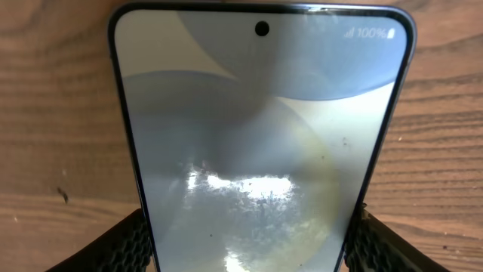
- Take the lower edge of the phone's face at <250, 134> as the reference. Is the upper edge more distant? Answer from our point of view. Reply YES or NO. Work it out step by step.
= Normal (right, down, forward): (-0.01, 0.46, -0.89)
Result: NO
